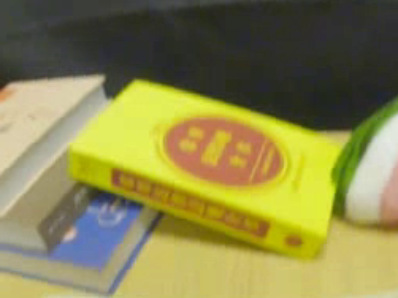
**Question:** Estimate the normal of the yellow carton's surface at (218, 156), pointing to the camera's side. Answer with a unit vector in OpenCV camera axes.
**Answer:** (0.14, -0.76, -0.63)

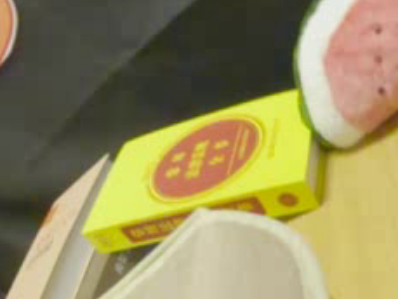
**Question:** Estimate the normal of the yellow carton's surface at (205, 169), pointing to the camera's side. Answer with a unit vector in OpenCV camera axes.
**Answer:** (-0.50, -0.70, -0.51)

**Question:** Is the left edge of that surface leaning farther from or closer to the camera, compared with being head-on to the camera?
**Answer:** Farther.

